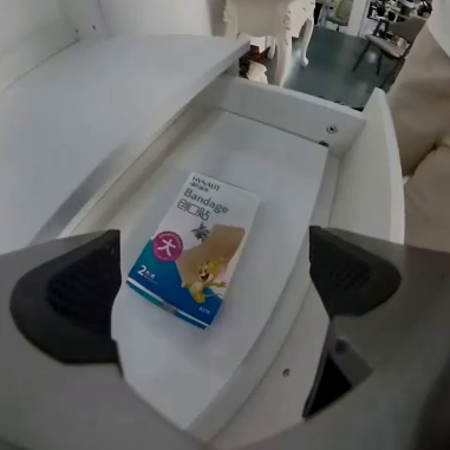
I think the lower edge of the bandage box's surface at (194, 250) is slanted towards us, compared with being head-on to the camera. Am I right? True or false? true
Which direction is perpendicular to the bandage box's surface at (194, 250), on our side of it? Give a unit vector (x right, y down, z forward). (-0.03, -0.27, -0.96)
